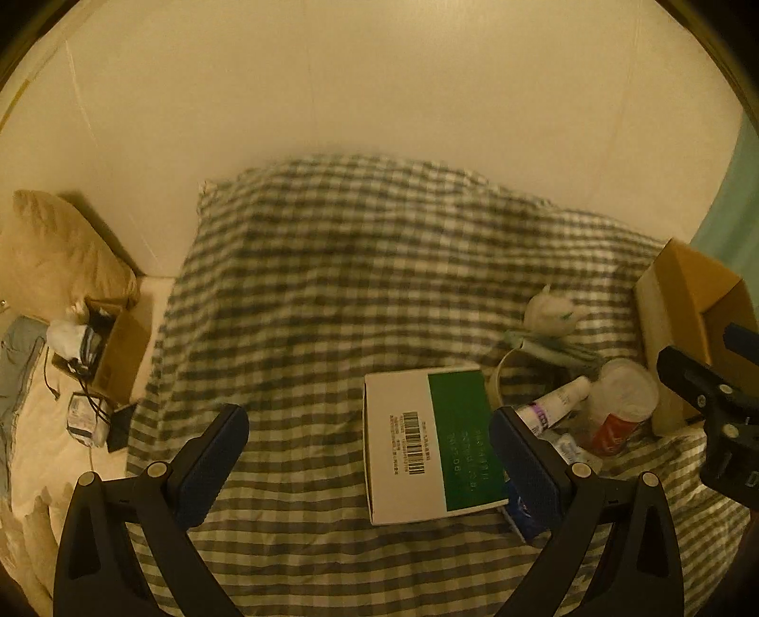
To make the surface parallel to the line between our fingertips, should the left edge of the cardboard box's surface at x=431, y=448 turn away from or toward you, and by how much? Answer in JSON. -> {"turn": "toward", "degrees": 4}
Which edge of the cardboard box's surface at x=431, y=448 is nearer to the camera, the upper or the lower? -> the lower edge
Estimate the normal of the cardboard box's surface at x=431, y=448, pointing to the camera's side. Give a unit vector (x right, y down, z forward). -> (-0.04, -0.58, -0.81)
